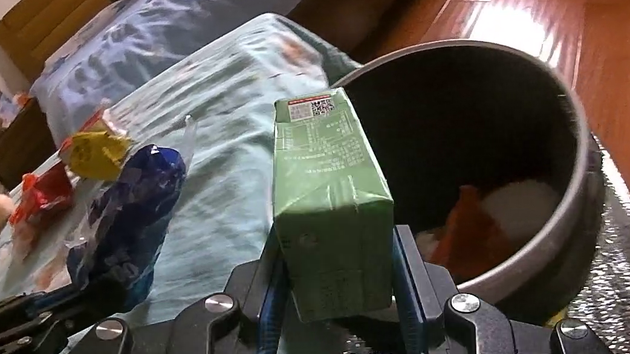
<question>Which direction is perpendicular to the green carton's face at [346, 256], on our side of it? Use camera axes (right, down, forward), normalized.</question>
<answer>(0.07, 0.56, -0.83)</answer>
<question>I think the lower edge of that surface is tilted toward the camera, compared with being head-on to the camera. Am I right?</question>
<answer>no</answer>
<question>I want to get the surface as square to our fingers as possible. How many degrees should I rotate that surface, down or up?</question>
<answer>turn it up by 13 deg</answer>
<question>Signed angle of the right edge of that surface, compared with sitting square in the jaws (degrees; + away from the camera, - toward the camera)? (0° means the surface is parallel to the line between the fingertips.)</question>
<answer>7</answer>
